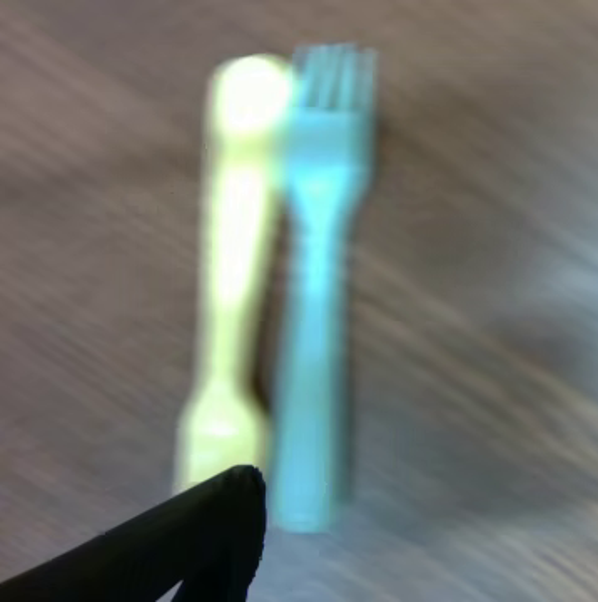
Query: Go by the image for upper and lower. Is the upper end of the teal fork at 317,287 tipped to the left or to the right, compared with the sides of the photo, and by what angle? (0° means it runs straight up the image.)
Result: 4 degrees right
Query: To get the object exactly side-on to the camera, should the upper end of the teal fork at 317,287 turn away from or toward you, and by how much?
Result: Turn it 8 degrees away from me
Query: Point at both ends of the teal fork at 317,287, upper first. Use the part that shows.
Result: 337,42 and 300,532
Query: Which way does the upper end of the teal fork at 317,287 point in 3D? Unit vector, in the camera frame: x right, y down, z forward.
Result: [0.07, -0.99, -0.14]
